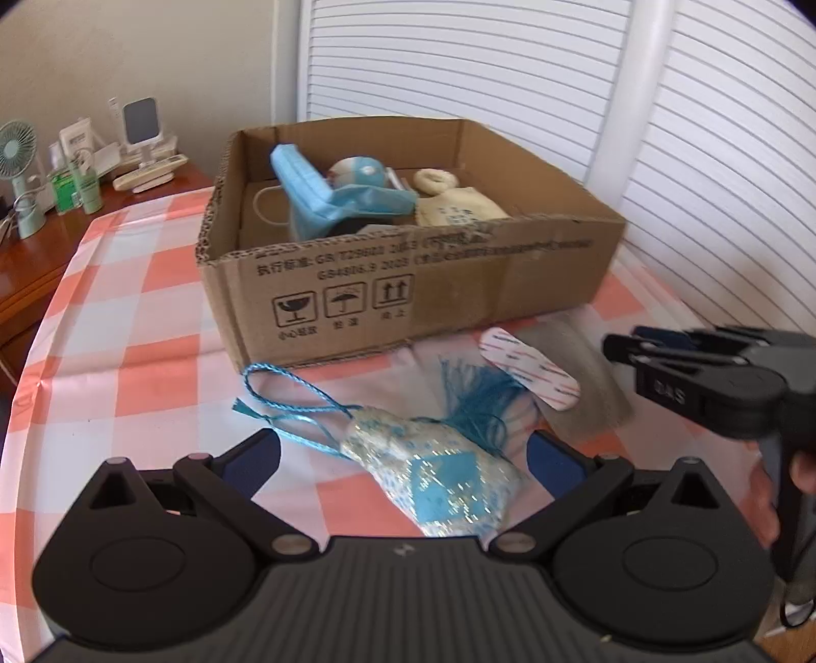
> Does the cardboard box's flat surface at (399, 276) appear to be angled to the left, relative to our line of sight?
no
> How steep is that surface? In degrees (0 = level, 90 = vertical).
89 degrees
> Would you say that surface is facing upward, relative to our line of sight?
no
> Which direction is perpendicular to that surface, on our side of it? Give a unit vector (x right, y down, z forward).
(0.35, 0.69, -0.64)
